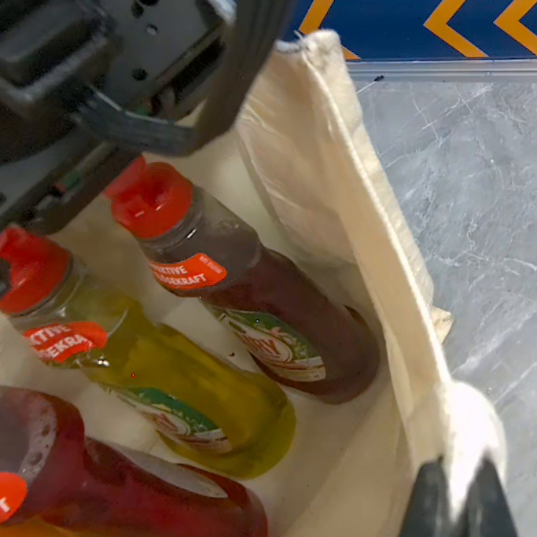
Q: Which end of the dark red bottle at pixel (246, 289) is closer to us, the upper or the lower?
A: the upper end
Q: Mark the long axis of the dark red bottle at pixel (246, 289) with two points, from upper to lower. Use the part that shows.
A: (130, 165) and (354, 403)
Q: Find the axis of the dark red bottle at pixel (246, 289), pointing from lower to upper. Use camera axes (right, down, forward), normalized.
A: x=-0.51, y=-0.59, z=-0.62
